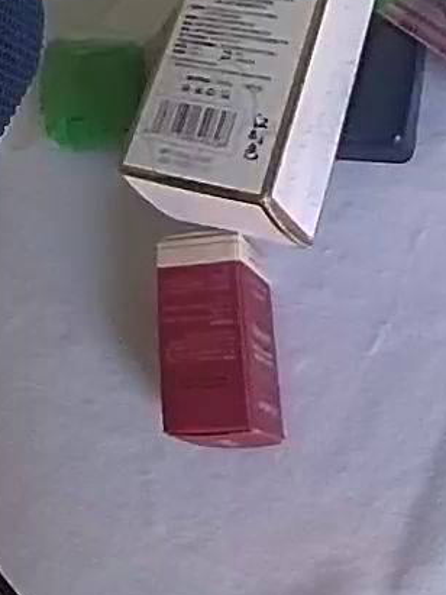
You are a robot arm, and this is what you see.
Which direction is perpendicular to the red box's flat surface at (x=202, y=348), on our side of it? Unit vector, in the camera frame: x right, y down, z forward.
x=-0.32, y=-0.24, z=-0.91
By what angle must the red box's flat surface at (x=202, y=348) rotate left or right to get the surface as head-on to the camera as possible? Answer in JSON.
{"turn": "right", "degrees": 21}
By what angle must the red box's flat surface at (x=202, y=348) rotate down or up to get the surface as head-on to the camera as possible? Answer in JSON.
{"turn": "down", "degrees": 12}
